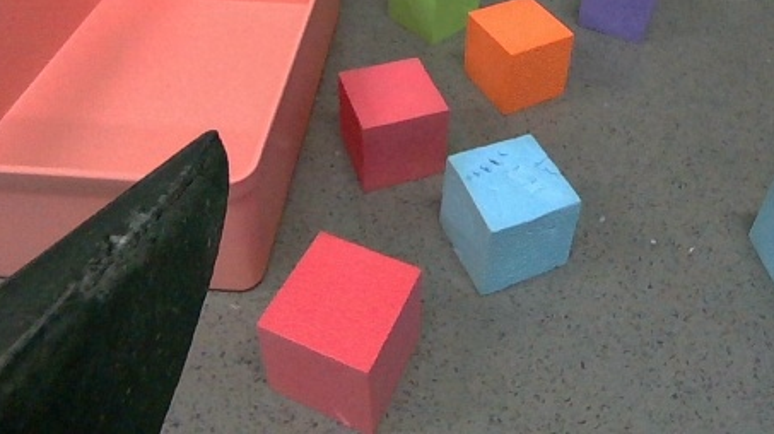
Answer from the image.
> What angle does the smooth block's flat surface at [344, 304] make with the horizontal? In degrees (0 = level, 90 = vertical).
1 degree
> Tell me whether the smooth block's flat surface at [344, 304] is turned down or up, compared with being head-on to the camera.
up
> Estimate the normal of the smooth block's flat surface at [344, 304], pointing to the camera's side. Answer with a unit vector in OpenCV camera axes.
(0.00, -0.64, -0.77)
